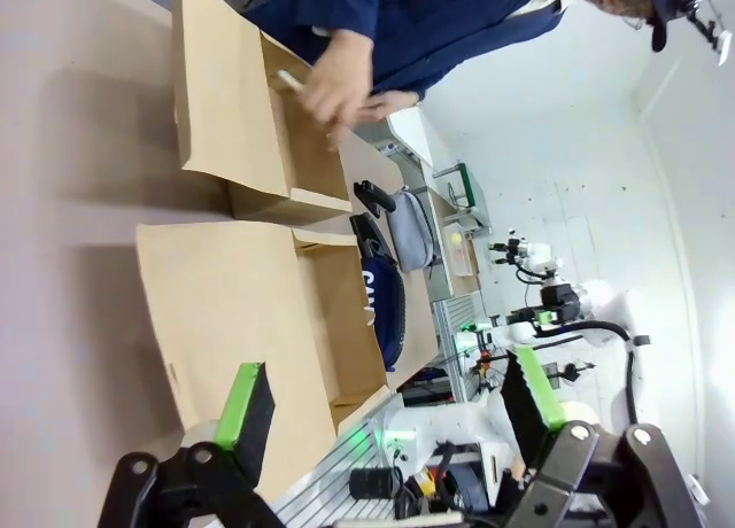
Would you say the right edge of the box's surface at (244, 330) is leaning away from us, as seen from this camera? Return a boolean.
True

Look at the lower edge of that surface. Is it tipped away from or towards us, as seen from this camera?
Towards us.

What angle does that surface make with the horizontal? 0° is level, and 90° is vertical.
3 deg.

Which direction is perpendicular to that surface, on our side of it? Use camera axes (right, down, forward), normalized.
[0.89, -0.25, -0.40]

